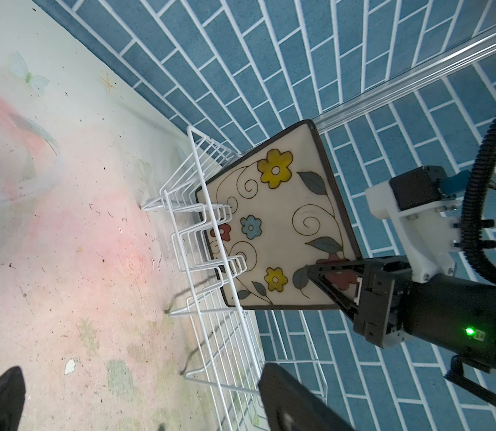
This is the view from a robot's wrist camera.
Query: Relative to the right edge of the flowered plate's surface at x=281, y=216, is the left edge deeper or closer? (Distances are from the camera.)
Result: Deeper.
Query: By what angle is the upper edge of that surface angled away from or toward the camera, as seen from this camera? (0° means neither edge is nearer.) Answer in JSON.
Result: {"direction": "toward", "degrees": 7}
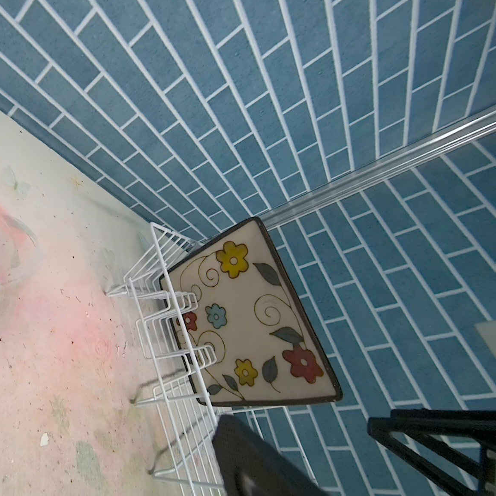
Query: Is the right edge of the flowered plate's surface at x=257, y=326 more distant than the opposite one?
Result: No.
